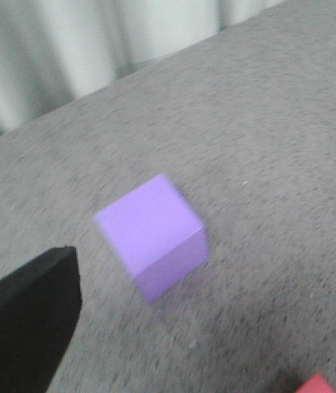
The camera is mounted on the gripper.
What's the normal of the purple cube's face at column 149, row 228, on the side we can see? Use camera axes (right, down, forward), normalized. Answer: x=-0.17, y=-0.50, z=-0.85
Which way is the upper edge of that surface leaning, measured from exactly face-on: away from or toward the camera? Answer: Away.
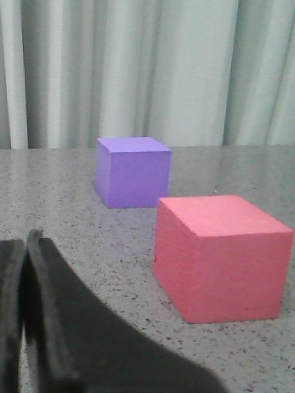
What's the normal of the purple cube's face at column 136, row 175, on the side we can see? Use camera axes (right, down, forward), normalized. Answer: x=0.32, y=0.35, z=-0.88
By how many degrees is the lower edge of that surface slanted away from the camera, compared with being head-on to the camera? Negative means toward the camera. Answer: 19
